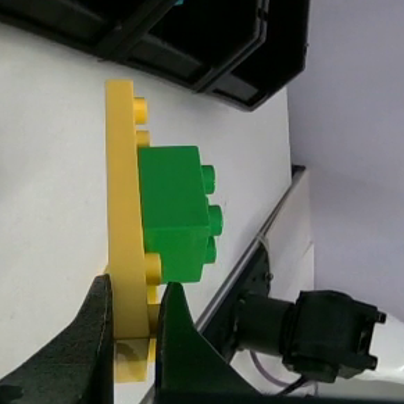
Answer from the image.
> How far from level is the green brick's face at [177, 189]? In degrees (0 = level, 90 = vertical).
69°
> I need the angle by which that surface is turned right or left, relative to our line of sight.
Right by 2°
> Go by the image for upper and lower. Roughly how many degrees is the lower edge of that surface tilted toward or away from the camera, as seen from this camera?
Toward the camera by 36°
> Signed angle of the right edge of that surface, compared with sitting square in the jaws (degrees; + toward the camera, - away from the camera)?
-1
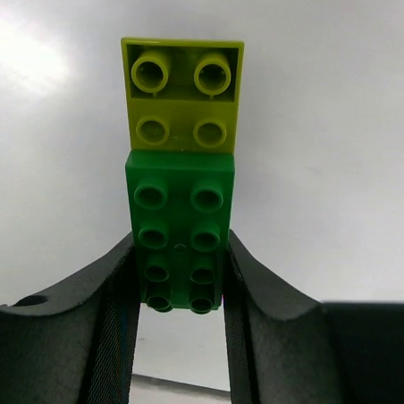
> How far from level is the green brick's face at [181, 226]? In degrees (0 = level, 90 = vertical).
10°
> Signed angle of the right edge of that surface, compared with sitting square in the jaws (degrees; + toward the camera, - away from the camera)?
-1
